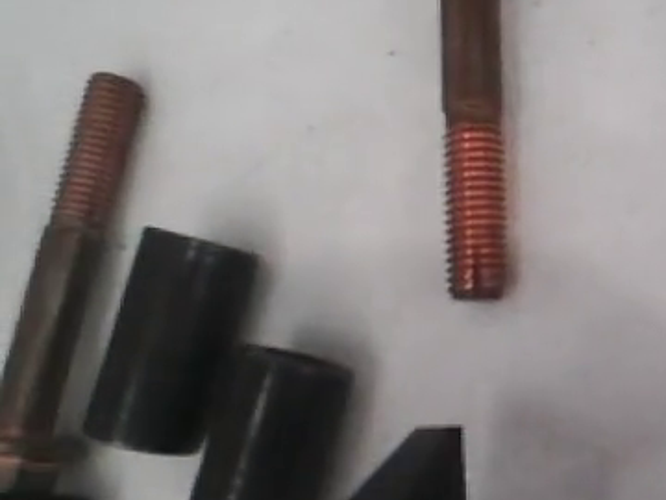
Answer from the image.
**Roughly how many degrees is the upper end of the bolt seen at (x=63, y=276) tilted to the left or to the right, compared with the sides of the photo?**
to the right by 15 degrees

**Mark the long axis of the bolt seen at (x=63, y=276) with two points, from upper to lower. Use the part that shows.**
(x=118, y=76) and (x=5, y=490)

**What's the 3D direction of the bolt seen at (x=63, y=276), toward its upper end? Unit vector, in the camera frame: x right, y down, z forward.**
(0.20, -0.97, 0.15)

